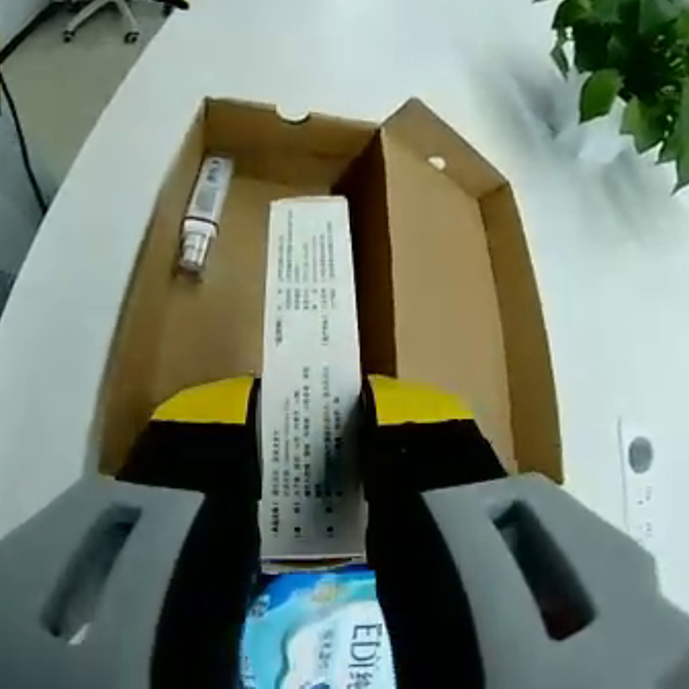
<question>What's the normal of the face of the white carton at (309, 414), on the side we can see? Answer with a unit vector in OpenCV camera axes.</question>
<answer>x=0.05, y=-0.40, z=-0.92</answer>
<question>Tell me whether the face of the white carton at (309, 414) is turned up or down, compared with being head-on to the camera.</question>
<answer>up</answer>
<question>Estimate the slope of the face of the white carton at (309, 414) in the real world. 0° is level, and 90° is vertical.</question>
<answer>12°</answer>
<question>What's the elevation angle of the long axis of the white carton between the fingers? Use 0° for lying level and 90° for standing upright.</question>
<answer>3°</answer>
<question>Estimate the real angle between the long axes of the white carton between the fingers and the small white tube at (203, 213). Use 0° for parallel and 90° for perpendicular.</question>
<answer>10°</answer>
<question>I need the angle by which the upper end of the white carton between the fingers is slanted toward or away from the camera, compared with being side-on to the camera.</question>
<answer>22° away</answer>
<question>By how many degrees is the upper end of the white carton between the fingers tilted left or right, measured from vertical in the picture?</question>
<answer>2° left</answer>
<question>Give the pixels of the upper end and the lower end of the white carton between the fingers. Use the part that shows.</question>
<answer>(306, 197) and (317, 570)</answer>
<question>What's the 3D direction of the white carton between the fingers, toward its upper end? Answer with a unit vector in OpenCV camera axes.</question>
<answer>x=-0.07, y=-0.92, z=0.39</answer>
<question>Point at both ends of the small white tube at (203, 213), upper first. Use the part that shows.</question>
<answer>(222, 155) and (186, 271)</answer>
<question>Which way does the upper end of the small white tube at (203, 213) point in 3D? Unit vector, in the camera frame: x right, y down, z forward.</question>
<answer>x=0.08, y=-0.95, z=0.29</answer>
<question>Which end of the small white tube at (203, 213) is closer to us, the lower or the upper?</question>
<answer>lower</answer>
